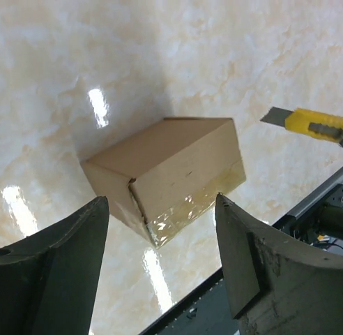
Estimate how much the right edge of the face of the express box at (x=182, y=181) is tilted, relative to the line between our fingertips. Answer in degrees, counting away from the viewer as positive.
35
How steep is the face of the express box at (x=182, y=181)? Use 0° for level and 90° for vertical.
1°.
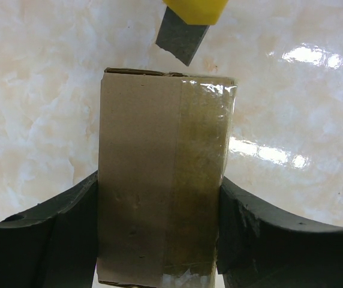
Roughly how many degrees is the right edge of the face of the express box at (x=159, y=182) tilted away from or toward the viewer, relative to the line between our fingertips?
5° toward the viewer.
